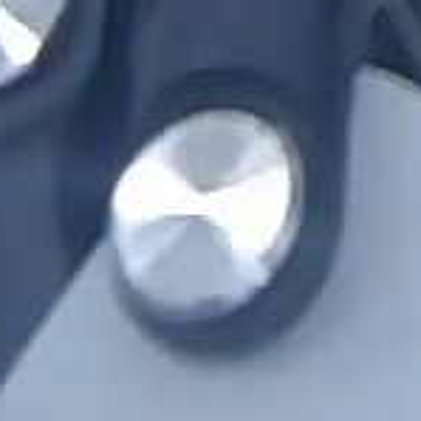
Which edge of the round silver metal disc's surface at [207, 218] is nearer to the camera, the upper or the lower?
lower
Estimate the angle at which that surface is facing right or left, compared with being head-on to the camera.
left by 16 deg
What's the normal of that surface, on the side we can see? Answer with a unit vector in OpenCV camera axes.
(-0.26, -0.36, -0.90)
